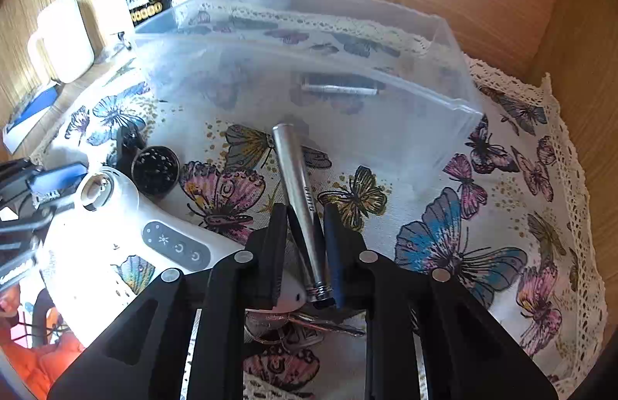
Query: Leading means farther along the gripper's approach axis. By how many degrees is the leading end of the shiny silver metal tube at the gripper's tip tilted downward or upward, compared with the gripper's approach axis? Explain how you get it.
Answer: Ends: upper (284, 123); lower (321, 300)
Axis, lower to upper (right, down, forward): (-0.21, -0.93, 0.30)
Fingers: (-0.02, -0.44, 0.90)
Result: up by 46°
